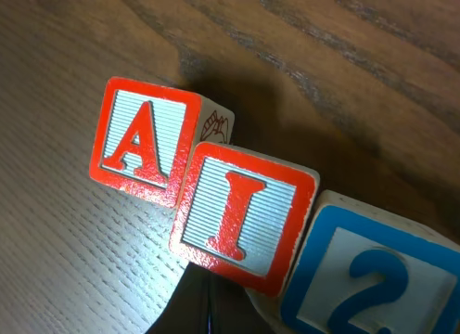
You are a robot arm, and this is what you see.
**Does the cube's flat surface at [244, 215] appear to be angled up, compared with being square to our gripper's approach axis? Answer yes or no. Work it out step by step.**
Normal (right, down, forward): x=-0.29, y=0.01, z=-0.96
Fingers: x=-0.07, y=-0.42, z=0.91
Result: Yes

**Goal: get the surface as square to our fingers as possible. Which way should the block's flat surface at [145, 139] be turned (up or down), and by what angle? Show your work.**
Normal (right, down, forward): x=-0.28, y=0.01, z=-0.96
Fingers: x=-0.07, y=-0.42, z=0.91
Result: Turn it down by 24 deg

